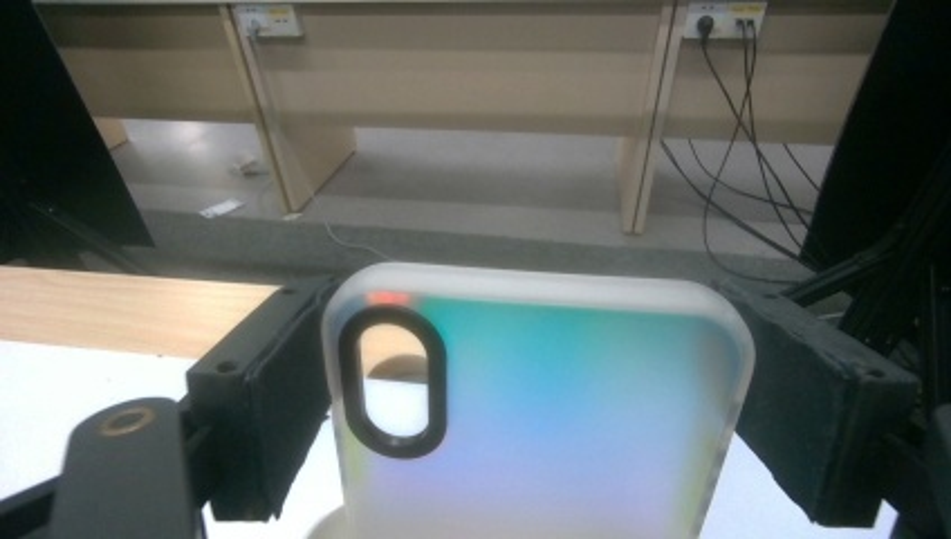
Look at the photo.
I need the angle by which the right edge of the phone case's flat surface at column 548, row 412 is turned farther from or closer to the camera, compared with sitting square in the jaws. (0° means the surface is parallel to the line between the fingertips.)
2° closer
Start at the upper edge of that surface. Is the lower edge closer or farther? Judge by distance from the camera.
farther
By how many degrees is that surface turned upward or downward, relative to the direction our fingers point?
6° down
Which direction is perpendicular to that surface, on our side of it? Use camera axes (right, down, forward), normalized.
[-0.03, 0.39, -0.92]
